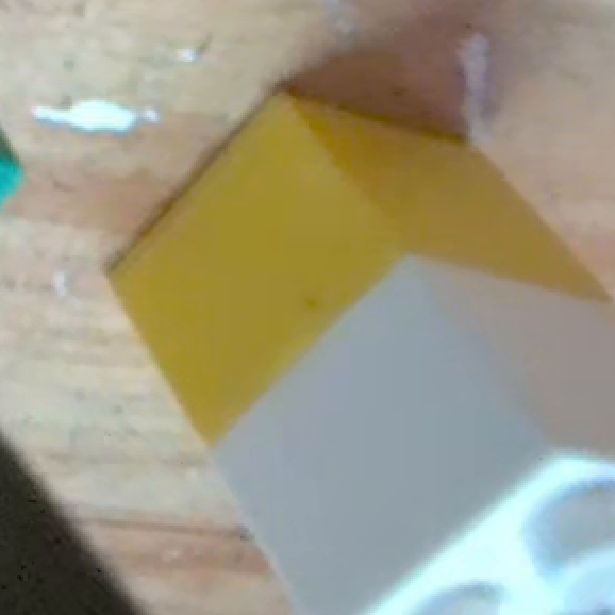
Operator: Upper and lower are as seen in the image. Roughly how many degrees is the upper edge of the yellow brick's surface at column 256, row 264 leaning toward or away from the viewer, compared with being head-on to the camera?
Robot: 8° away
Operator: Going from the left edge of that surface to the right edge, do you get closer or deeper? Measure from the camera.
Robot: closer
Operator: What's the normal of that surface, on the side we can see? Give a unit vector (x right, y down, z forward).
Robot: [-0.61, -0.09, -0.79]
